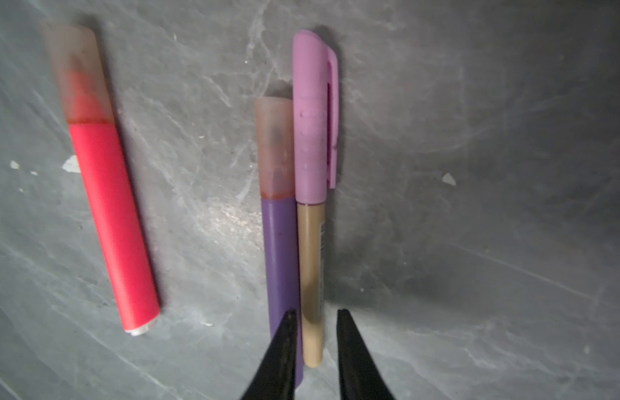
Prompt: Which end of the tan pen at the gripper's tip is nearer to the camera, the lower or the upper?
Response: The upper end

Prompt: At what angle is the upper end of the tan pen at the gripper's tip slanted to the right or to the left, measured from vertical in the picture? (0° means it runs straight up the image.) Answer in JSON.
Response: {"direction": "right", "degrees": 1}

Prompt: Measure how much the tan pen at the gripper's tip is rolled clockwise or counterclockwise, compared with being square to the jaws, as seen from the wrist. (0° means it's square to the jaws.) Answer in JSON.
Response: {"direction": "CW", "degrees": 1}

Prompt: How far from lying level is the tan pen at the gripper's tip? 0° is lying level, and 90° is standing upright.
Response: 0 degrees

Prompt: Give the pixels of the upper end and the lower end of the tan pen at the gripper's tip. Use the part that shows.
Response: (317, 30) and (310, 367)

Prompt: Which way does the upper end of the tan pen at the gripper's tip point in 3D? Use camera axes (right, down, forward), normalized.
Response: x=0.02, y=-0.96, z=-0.27

